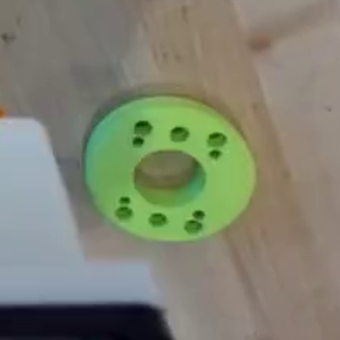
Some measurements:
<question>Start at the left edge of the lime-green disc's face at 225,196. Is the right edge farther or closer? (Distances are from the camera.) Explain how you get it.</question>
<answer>Normal (right, down, forward): x=0.16, y=0.50, z=-0.85
Result: farther</answer>
